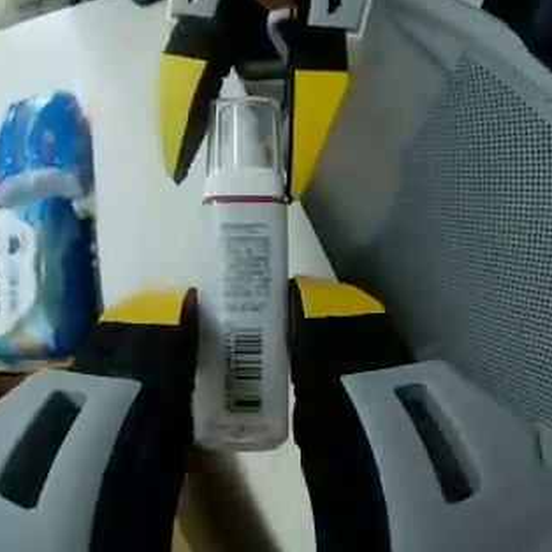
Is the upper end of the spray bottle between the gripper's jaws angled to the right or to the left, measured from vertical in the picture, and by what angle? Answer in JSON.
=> {"direction": "none", "degrees": 0}
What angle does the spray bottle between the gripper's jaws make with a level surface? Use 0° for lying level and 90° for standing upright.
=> 11°
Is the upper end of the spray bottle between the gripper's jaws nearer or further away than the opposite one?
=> further away
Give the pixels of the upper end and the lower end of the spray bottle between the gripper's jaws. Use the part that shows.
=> (246, 99) and (244, 451)
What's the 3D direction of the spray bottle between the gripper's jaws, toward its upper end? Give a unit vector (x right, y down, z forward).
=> x=-0.03, y=-0.98, z=0.18
